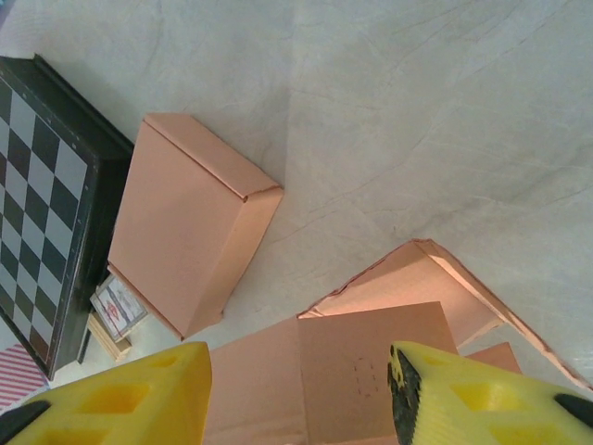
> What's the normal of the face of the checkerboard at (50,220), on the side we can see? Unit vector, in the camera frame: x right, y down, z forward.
[-0.49, 0.25, -0.83]
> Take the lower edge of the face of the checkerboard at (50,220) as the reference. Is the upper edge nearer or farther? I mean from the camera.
Nearer.
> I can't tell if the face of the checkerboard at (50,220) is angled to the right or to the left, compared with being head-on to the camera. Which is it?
Left.
